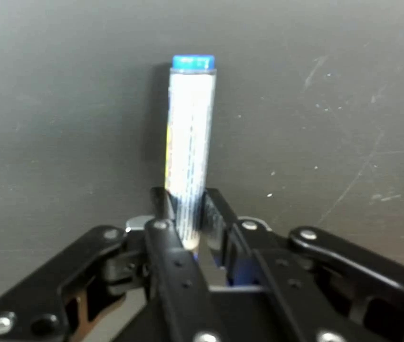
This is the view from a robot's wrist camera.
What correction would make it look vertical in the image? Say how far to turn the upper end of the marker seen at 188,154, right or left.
Turn it 1 degree left
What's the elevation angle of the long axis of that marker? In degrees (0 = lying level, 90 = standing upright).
2 degrees
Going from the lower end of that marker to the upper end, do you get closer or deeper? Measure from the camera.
Closer
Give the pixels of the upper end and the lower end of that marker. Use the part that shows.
189,55 and 186,251
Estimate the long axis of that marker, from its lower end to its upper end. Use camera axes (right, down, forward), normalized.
(0.03, -0.93, -0.37)
